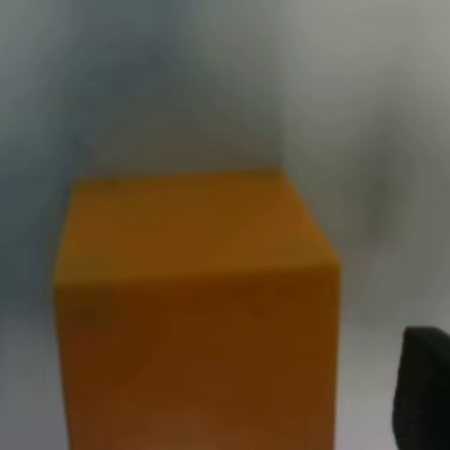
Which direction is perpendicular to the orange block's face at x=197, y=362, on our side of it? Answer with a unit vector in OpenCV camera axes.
(0.13, 0.34, -0.93)

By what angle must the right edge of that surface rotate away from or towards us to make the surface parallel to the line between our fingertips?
Turn it towards us by 3°.

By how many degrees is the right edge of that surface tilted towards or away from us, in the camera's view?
Away from us by 6°.

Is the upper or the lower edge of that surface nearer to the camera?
The upper edge.

